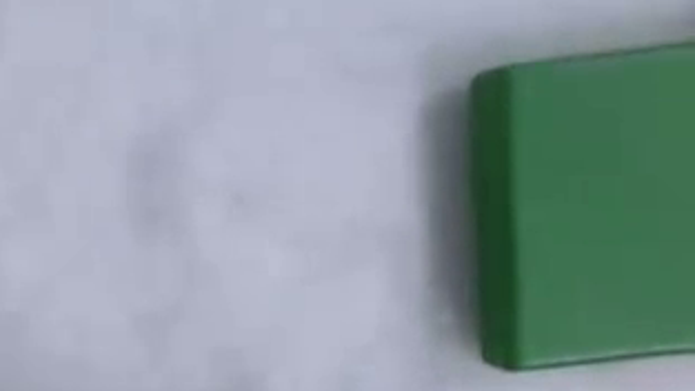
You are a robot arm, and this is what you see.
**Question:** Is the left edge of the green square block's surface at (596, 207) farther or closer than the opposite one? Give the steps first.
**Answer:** Normal (right, down, forward): [0.28, 0.04, -0.96]
Result: Closer.

